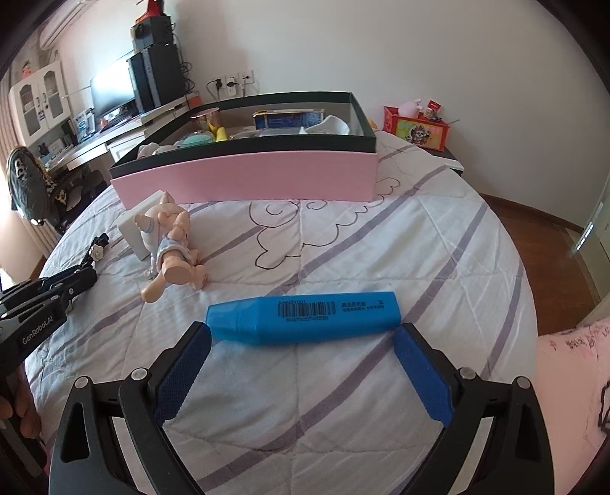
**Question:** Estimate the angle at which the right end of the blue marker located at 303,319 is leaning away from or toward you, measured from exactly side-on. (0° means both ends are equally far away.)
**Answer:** 1° away from me

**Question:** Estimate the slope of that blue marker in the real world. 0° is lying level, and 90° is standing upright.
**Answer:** 2°

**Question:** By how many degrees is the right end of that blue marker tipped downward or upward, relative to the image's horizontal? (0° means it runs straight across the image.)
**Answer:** 4° upward

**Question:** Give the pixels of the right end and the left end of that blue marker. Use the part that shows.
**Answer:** 399,309 and 206,323

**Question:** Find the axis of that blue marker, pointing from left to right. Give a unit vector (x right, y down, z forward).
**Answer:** [1.00, -0.07, 0.04]

